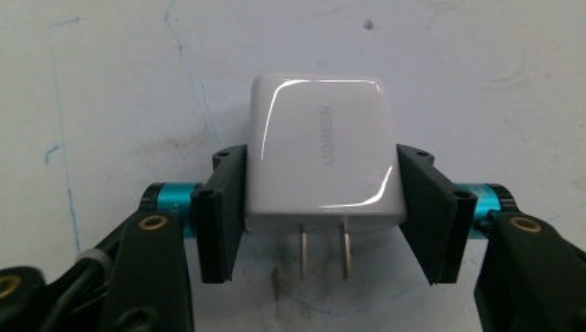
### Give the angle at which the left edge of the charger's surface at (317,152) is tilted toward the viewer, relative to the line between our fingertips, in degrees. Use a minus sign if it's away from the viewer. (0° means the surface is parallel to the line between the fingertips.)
3

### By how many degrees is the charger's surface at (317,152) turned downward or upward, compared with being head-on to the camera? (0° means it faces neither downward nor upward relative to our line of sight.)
24° up

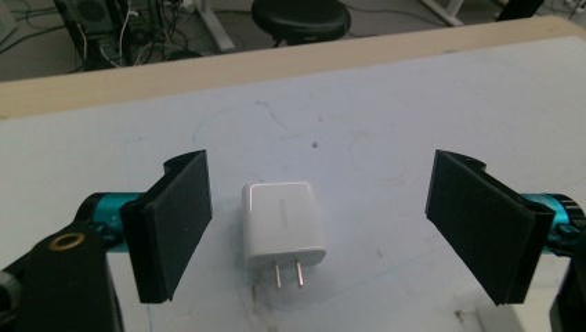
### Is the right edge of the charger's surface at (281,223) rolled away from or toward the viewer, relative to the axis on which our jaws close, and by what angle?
6° away

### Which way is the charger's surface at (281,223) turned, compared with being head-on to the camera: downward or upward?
up

